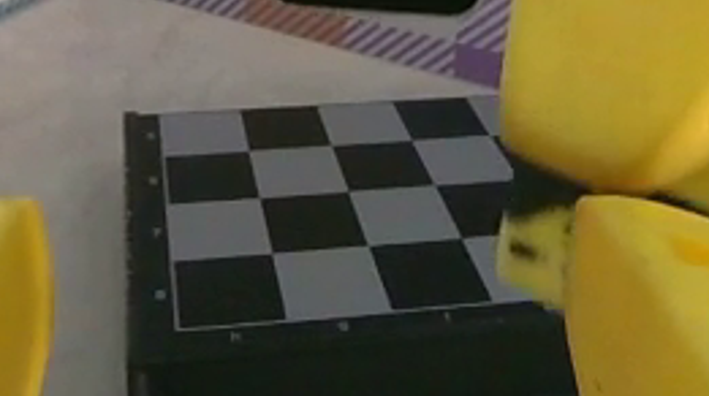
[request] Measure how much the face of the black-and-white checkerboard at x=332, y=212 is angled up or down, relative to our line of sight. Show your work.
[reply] Normal (right, down, forward): x=0.04, y=-0.84, z=-0.54
Result: 56 degrees up
